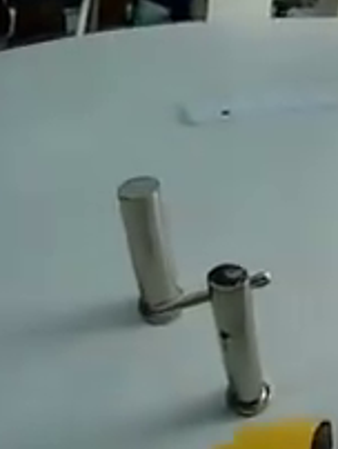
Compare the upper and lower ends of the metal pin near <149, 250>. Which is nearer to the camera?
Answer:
the upper end
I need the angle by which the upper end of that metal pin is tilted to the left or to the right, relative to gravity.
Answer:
0 degrees
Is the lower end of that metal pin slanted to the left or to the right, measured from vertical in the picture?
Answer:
to the right
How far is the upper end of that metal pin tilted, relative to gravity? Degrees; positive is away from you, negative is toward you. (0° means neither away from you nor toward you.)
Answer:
1
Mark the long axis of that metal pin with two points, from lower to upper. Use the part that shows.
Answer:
<167, 322> and <136, 176>
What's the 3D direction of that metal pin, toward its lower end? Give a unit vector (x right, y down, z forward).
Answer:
x=0.15, y=0.85, z=0.51
